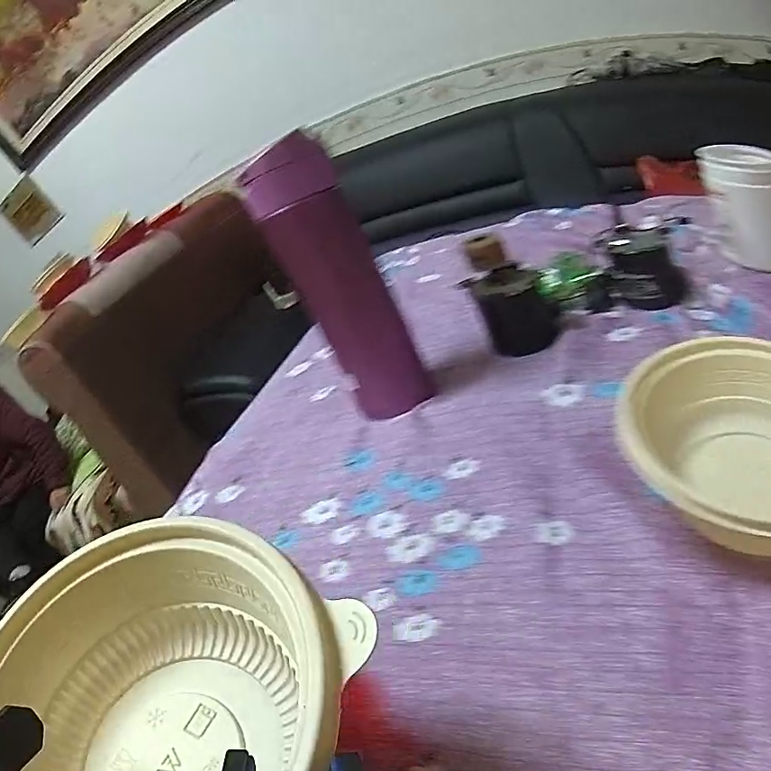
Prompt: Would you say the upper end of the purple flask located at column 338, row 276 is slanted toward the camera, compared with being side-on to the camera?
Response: yep

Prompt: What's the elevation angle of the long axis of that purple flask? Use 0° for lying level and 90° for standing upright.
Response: 82 degrees

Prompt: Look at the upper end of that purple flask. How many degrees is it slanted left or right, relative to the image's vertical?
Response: left by 28 degrees

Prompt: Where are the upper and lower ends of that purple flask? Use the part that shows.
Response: column 261, row 146 and column 405, row 412

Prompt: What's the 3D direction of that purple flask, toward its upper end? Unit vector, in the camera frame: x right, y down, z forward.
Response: x=-0.38, y=-0.86, z=-0.34

